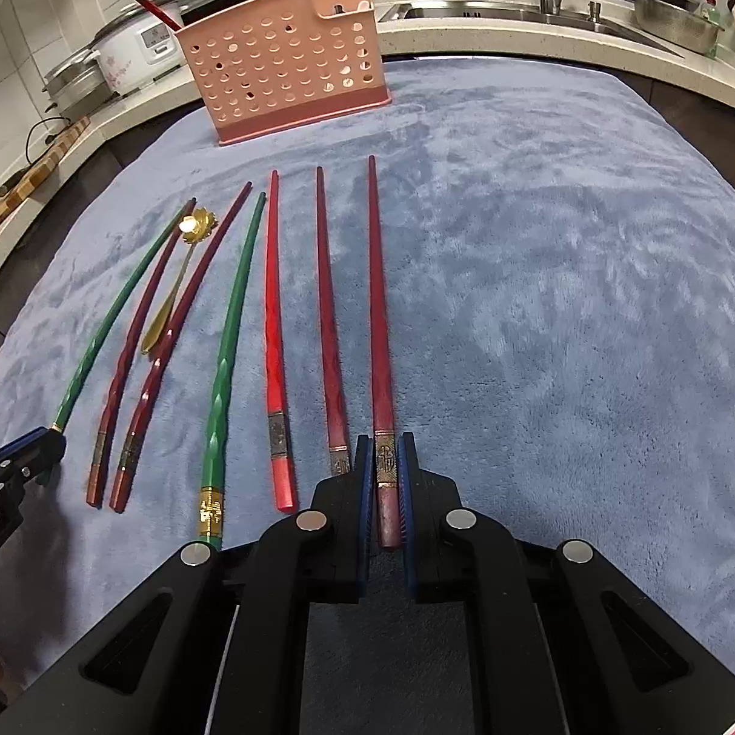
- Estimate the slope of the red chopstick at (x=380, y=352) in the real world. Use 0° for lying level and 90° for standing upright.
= 3°
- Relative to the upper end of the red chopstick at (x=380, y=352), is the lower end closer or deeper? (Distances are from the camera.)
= closer
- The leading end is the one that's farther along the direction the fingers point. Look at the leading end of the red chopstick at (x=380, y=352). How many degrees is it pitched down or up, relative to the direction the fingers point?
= 40° up
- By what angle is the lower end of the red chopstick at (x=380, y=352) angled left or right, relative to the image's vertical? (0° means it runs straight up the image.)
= 3° right
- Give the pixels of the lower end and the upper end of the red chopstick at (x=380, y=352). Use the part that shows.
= (x=390, y=548) and (x=371, y=155)
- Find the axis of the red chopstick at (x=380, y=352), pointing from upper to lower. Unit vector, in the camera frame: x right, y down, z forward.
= (0.02, 0.84, -0.54)
